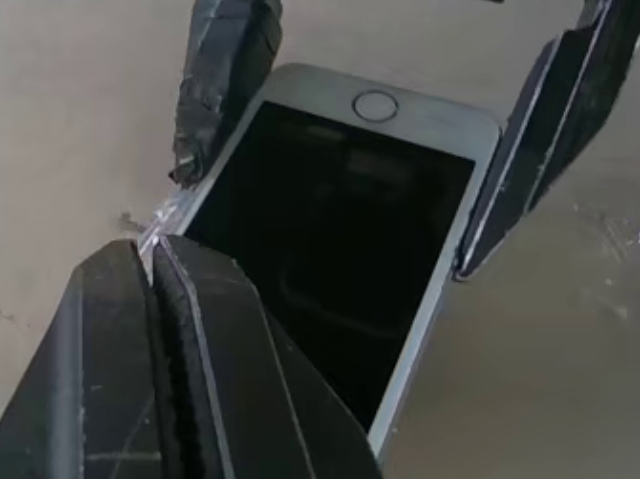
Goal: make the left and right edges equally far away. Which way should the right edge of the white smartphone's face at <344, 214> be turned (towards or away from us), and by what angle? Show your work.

Normal (right, down, forward): (0.10, -0.53, -0.84)
Result: Turn it towards us by 9°.

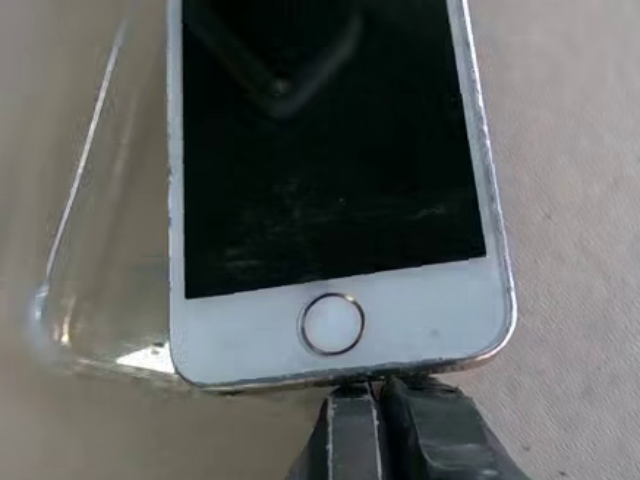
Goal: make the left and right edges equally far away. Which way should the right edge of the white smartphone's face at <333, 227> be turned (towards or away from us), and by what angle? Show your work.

Normal (right, down, forward): (-0.19, -0.38, -0.91)
Result: Turn it away from us by 11°.

